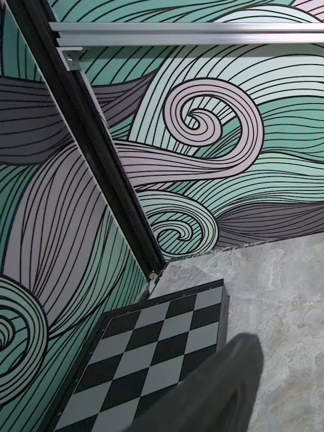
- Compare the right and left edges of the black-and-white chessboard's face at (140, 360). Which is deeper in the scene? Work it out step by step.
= Normal (right, down, forward): (-0.31, -0.86, -0.40)
Result: left
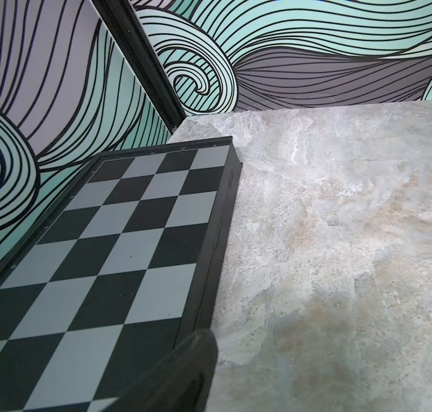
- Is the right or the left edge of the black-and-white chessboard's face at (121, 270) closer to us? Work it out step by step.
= Normal (right, down, forward): (-0.38, -0.68, -0.63)
Result: right
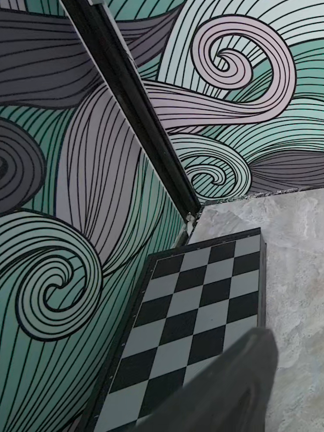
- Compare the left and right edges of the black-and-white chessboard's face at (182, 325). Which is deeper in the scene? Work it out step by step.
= Normal (right, down, forward): (-0.39, -0.76, -0.52)
Result: left
